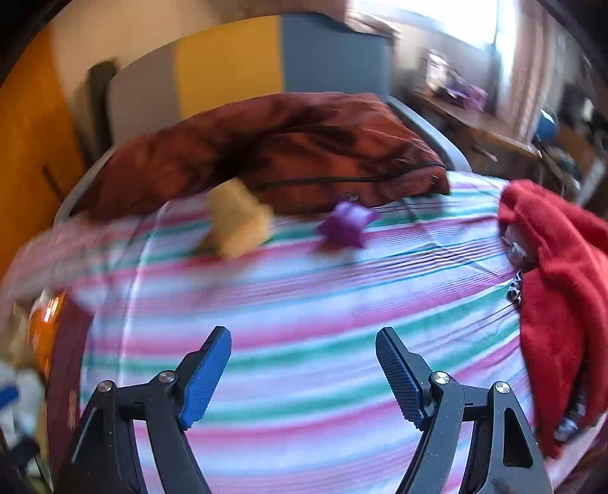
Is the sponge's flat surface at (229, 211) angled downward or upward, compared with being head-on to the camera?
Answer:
up
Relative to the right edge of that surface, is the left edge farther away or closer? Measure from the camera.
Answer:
farther away
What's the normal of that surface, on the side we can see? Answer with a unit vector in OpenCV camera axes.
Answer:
(-0.14, -0.42, -0.90)
